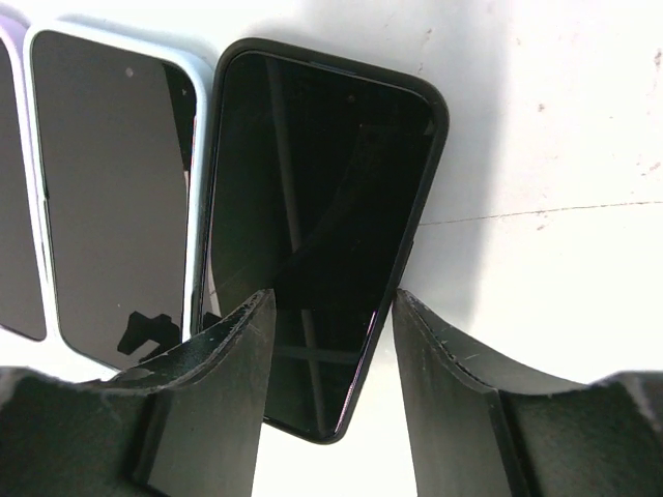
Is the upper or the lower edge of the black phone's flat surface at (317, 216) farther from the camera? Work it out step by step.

Normal (right, down, forward): [-0.29, 0.36, -0.89]
Result: Lower.

